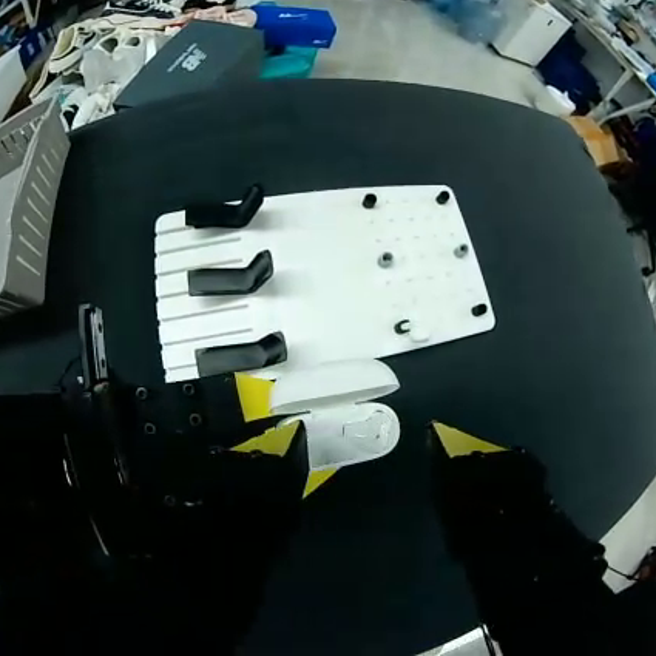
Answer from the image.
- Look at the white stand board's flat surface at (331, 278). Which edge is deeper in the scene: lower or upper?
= the upper edge
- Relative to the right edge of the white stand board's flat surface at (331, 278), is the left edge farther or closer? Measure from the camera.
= closer
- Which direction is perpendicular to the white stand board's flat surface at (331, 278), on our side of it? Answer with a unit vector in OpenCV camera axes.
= x=0.13, y=-0.16, z=-0.98
